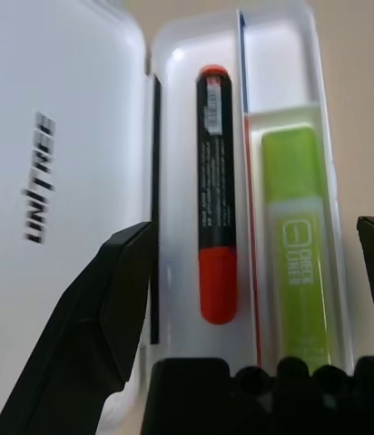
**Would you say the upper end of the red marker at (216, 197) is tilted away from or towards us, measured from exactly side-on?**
Away.

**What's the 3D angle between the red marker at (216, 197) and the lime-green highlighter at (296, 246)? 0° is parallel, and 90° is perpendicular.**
3 degrees.

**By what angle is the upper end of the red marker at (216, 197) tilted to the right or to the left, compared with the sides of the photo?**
Left by 2 degrees.

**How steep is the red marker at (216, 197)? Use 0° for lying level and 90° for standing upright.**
1 degree.

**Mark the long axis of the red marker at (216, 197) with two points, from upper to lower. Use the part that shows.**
(212, 66) and (219, 324)

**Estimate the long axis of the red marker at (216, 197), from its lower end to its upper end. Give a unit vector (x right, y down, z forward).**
(-0.01, -0.97, 0.23)

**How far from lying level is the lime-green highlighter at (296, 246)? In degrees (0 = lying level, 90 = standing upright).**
1 degree.

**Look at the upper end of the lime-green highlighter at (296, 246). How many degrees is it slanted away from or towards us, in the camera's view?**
Away by 11 degrees.

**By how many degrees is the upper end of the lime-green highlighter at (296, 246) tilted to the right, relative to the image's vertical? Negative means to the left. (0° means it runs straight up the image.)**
-3

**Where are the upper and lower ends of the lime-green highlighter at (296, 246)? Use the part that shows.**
(291, 128) and (302, 371)

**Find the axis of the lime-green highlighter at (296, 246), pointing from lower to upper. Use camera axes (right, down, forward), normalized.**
(0.03, -0.97, 0.26)

